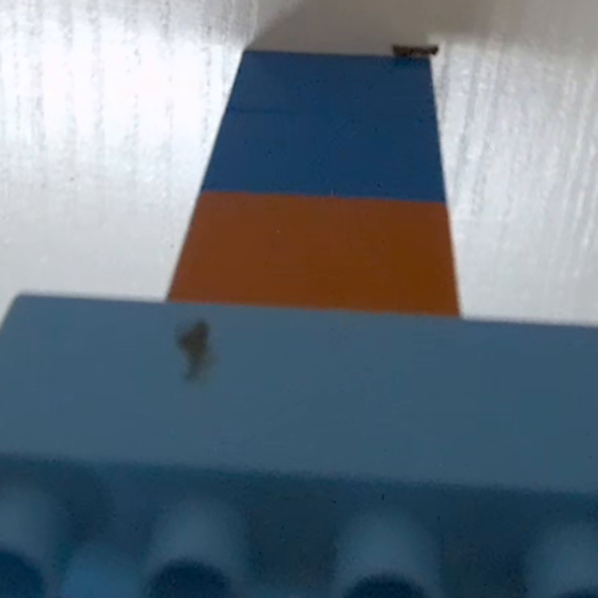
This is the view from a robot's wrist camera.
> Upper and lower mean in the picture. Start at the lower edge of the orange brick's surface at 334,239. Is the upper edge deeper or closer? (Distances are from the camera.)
Deeper.
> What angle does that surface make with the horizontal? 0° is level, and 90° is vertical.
85°.
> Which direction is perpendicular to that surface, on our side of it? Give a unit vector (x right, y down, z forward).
[0.01, -0.73, -0.68]
